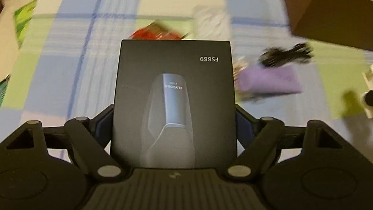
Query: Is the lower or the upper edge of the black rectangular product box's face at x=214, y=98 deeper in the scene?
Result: upper
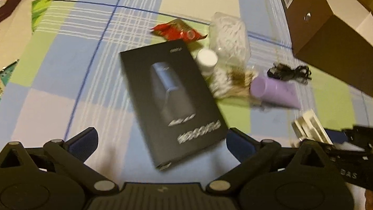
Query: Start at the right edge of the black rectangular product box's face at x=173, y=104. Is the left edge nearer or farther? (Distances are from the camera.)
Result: nearer
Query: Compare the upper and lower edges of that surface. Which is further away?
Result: upper
